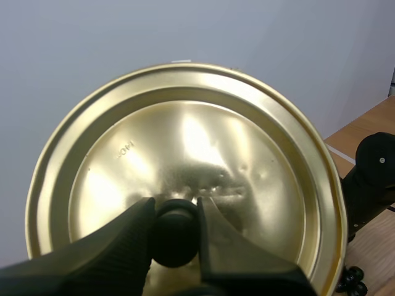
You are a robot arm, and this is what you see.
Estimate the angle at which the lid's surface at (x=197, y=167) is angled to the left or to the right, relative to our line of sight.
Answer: Left by 4°
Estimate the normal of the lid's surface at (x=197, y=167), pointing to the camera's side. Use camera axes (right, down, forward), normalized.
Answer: [-0.08, 0.00, -1.00]
